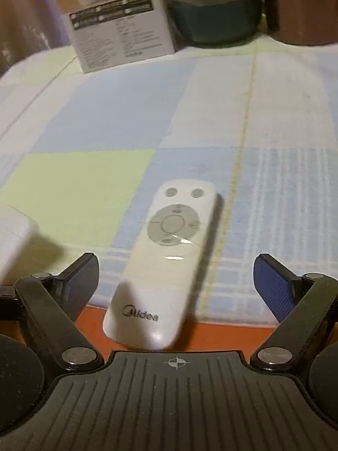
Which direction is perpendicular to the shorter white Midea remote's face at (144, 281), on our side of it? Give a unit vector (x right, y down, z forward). [-0.22, -0.58, -0.79]
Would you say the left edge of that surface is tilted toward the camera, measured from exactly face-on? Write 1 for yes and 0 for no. 0
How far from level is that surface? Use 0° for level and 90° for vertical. 2 deg
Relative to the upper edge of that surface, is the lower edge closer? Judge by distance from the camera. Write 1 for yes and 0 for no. 1
